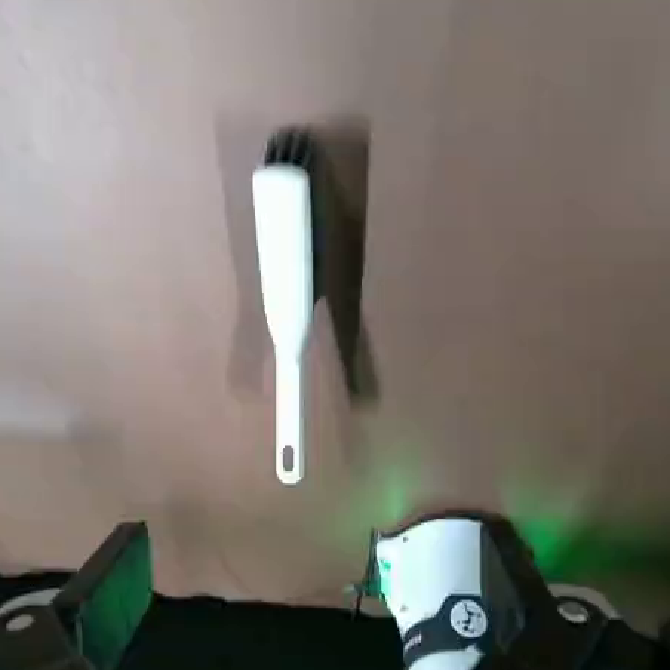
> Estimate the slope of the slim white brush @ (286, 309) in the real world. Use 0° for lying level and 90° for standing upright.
5 degrees
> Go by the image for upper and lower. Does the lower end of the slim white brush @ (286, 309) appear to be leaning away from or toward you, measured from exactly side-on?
Away
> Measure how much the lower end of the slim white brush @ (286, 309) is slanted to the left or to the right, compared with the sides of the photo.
2 degrees right
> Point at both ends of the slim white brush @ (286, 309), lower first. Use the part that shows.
(293, 484) and (280, 132)
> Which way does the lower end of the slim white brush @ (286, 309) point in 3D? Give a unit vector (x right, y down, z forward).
x=-0.01, y=0.85, z=0.52
